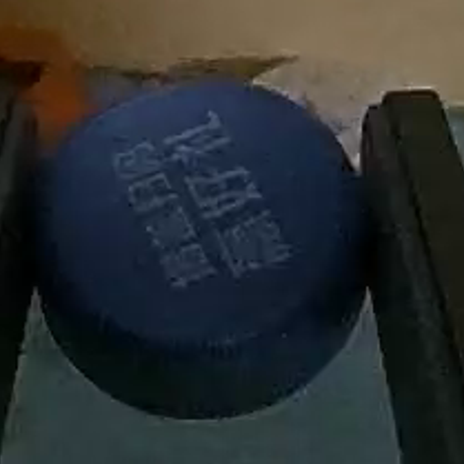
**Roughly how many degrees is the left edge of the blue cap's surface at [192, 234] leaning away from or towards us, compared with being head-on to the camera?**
1° towards us

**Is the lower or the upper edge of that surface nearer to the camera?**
The lower edge

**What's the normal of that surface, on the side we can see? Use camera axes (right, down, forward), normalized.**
x=0.04, y=-0.45, z=-0.89

